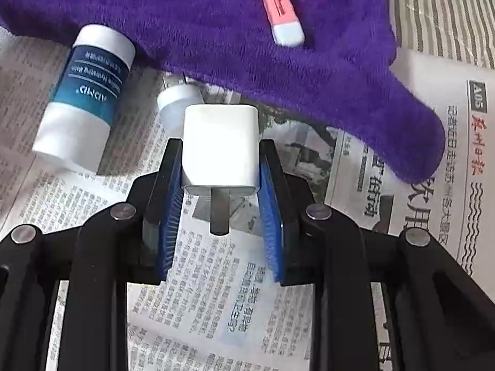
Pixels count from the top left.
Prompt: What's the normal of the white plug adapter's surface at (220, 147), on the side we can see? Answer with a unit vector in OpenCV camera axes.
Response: x=0.03, y=-0.08, z=-1.00

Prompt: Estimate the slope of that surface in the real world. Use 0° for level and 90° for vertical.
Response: 7°

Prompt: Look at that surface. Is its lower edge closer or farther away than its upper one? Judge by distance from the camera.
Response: closer

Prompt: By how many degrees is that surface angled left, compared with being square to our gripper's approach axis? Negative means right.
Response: 4

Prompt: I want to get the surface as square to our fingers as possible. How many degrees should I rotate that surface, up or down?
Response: turn it down by 41°

